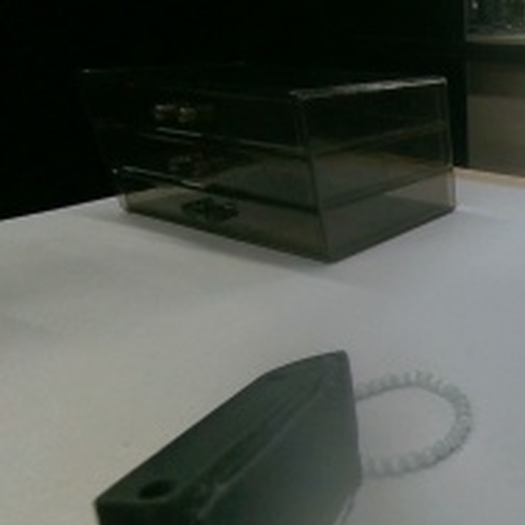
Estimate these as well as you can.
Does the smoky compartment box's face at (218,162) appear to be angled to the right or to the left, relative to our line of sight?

Left.

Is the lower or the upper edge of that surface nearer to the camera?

Upper.

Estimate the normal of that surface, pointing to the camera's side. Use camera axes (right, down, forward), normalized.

x=-0.78, y=0.35, z=-0.52

